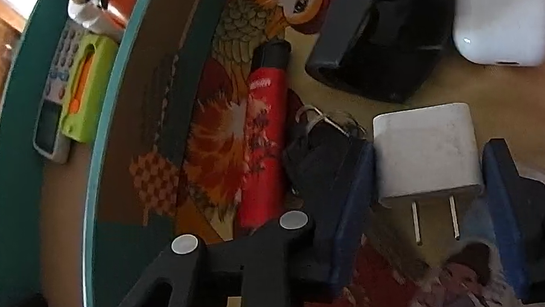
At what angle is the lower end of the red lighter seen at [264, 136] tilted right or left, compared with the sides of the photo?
Left by 3°.
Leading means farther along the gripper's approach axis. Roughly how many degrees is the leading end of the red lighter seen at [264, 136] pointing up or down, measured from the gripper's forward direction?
Up by 45°.
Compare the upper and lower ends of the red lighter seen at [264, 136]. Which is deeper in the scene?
The upper end.
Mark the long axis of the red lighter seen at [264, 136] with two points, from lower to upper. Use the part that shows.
[262, 236] and [274, 37]
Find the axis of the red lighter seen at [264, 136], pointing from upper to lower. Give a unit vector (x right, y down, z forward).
(-0.06, 0.96, -0.26)
